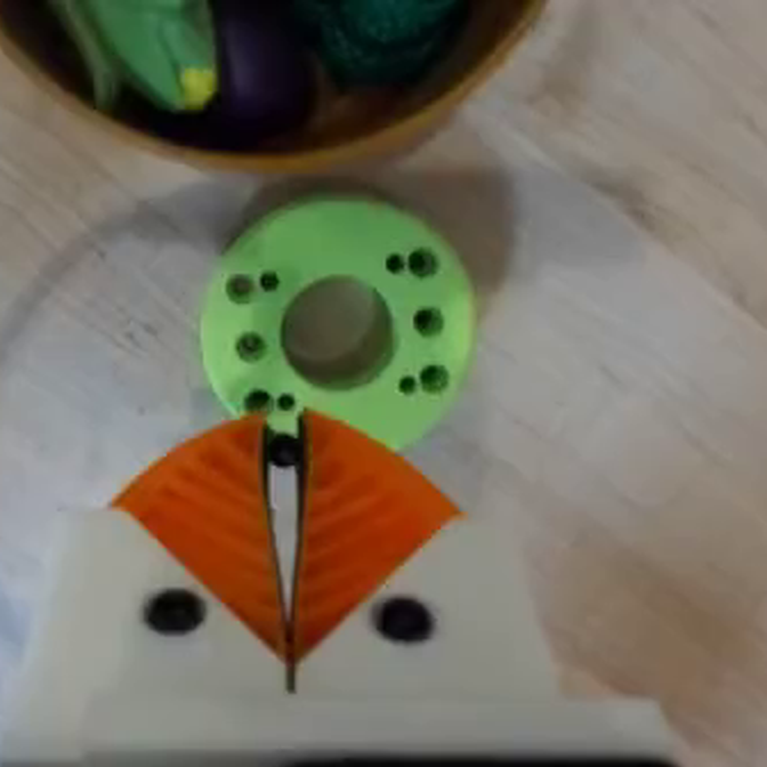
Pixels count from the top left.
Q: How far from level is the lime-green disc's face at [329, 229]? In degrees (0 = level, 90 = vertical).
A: 1 degree.
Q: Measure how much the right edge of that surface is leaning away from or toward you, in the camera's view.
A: 6 degrees away.
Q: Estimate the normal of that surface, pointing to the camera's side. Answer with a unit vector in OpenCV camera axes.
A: [0.17, 0.19, -0.97]
